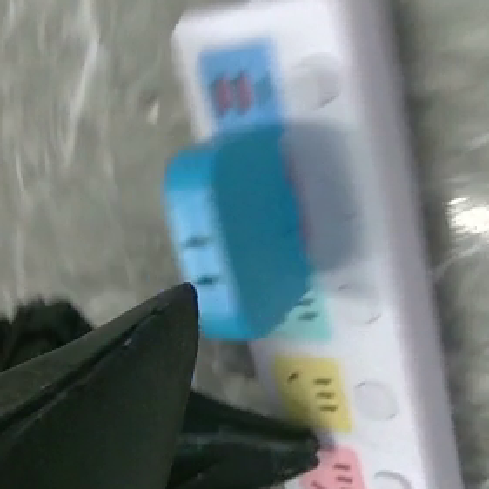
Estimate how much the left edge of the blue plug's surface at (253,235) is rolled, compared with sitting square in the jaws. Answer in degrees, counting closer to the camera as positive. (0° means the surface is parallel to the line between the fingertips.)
56
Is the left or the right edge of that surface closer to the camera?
left
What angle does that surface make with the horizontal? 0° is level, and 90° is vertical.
85°
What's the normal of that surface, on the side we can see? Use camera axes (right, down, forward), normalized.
[0.71, 0.02, -0.71]
